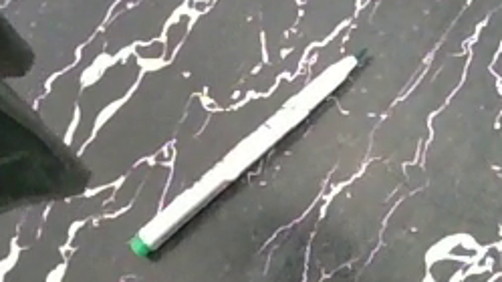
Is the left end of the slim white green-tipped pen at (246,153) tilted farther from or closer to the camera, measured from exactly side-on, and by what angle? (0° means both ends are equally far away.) 6 degrees farther from the camera
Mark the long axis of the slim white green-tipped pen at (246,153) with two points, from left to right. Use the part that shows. (134,251) and (363,52)
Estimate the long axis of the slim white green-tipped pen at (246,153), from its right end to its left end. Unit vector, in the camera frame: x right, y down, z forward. x=-0.75, y=0.65, z=0.08
